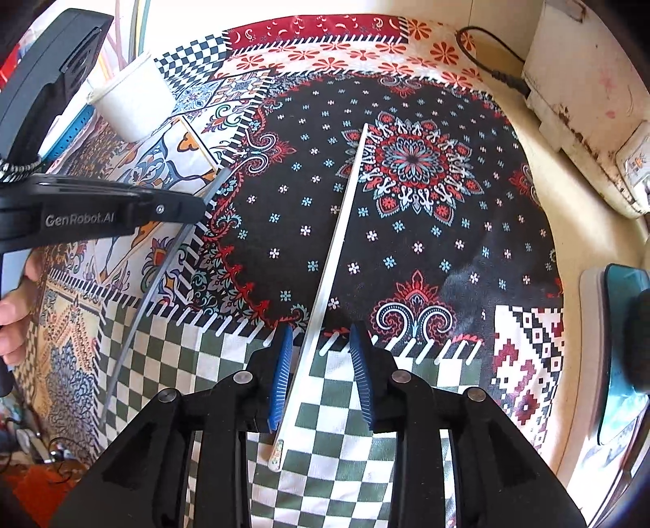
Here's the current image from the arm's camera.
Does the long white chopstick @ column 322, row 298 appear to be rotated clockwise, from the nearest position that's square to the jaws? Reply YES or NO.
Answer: YES
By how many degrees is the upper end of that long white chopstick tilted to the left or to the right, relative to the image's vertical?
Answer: right by 15°
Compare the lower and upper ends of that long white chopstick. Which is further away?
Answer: upper
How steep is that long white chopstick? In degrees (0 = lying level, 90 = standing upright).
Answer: 1°
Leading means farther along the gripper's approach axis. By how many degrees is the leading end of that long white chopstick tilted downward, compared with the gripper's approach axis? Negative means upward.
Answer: -59
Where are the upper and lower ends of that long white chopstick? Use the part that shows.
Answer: column 366, row 123 and column 273, row 471
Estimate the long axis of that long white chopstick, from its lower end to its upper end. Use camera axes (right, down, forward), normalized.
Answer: x=0.25, y=-0.92, z=0.29
